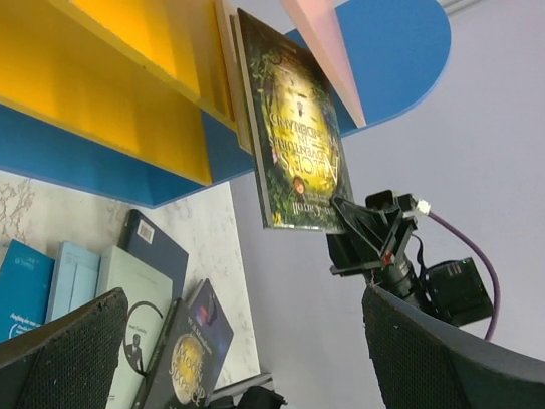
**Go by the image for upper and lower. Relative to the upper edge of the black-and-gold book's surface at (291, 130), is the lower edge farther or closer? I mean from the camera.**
Closer.

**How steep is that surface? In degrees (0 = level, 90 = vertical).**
18 degrees.

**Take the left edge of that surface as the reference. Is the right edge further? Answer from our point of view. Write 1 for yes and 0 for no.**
1

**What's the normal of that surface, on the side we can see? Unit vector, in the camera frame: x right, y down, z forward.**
[0.73, -0.27, -0.62]

